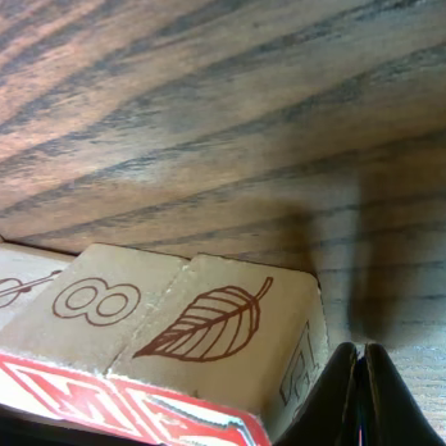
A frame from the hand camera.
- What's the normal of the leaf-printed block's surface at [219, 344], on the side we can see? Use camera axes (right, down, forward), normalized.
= (-0.30, -0.72, -0.63)
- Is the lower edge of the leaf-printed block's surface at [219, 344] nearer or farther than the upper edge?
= nearer
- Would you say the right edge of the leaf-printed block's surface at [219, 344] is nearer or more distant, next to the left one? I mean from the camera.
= nearer
